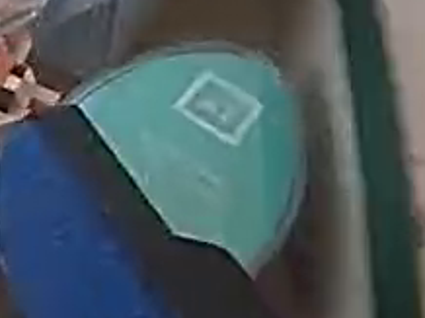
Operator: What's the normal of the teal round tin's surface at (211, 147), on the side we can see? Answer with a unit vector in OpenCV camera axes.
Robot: x=0.30, y=-0.63, z=-0.71
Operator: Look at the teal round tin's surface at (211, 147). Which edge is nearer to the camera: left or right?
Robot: The left edge.
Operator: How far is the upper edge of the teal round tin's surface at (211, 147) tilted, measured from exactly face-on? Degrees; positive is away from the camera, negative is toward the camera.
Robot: 42
